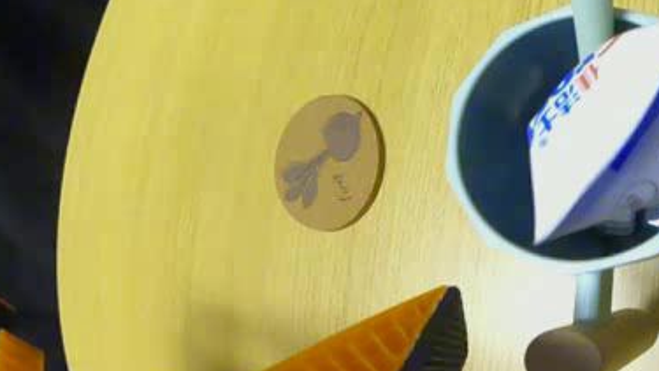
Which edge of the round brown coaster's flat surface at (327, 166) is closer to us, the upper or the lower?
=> Lower.
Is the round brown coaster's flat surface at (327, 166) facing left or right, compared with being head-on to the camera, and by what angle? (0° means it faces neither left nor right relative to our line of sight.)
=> 43 degrees left.
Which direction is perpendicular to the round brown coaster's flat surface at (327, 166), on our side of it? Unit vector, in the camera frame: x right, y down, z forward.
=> (-0.67, -0.09, -0.73)
